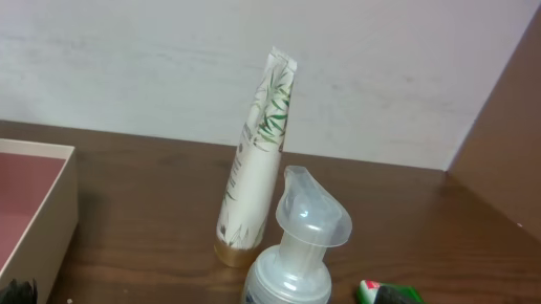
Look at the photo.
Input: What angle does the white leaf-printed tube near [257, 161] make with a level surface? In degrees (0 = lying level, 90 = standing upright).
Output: 89 degrees
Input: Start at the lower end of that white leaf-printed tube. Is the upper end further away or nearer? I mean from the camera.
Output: Nearer
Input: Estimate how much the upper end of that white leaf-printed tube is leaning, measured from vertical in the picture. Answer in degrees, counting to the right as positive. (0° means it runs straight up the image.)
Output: 15
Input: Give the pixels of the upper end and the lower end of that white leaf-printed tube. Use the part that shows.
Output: [285, 50] and [229, 265]
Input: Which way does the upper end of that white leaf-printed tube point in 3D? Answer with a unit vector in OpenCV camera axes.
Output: x=0.24, y=-0.90, z=-0.37
